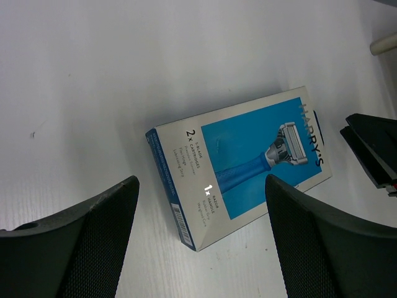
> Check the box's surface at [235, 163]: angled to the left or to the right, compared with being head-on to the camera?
Right.
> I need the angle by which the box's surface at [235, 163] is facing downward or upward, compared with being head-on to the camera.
Up by 3 degrees.
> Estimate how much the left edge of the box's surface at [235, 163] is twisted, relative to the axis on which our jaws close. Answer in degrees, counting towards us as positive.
26
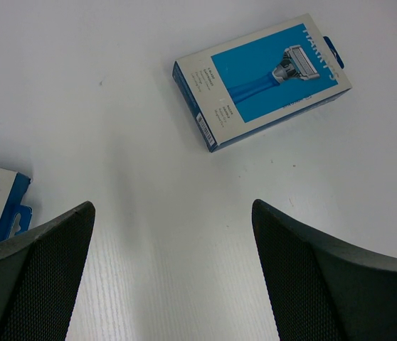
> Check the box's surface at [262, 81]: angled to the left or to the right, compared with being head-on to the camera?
Right.
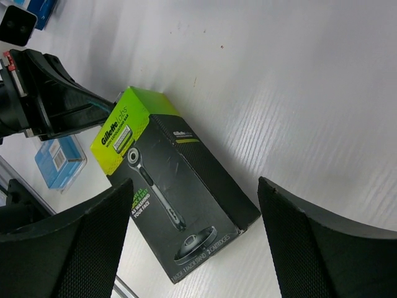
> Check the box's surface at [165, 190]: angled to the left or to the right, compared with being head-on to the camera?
Left.
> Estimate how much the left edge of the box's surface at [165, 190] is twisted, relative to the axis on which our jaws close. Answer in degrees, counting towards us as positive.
-32
